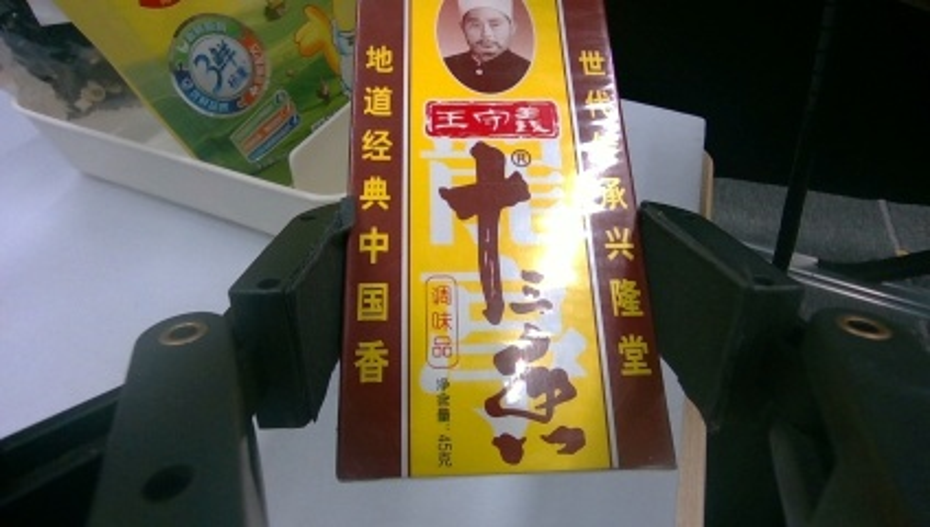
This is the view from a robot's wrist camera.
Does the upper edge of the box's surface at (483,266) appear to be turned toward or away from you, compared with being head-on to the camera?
away
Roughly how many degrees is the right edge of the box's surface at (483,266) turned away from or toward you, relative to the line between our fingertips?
4 deg away
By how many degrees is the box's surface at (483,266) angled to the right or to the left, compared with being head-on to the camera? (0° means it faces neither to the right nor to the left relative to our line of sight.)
7 deg right
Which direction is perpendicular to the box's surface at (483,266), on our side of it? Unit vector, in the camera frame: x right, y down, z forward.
x=0.07, y=-0.31, z=-0.95
